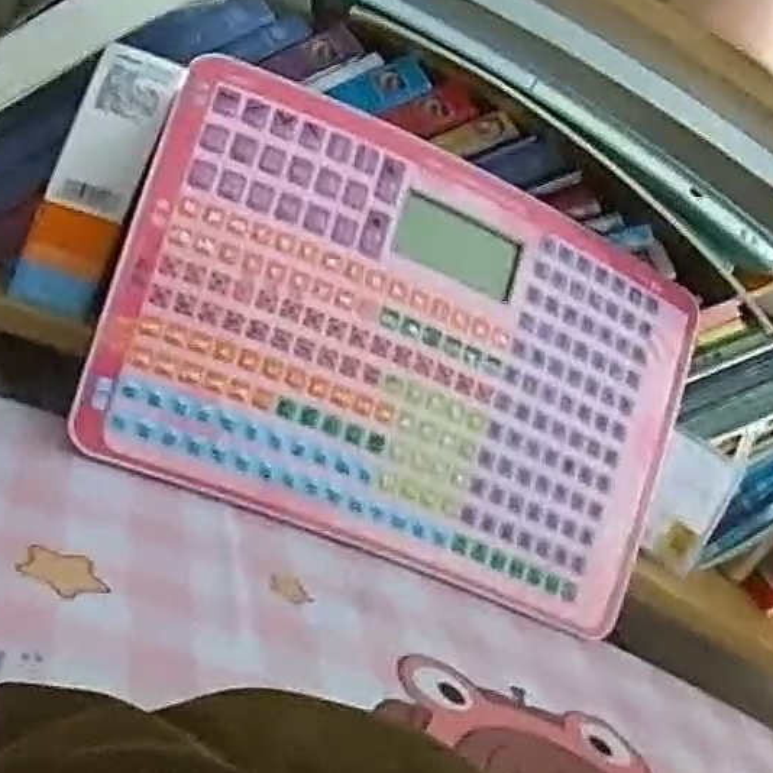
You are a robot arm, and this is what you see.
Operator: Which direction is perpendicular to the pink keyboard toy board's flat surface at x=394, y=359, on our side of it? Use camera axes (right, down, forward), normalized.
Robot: (0.42, -0.07, -0.91)
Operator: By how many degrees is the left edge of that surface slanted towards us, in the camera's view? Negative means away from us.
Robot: 25
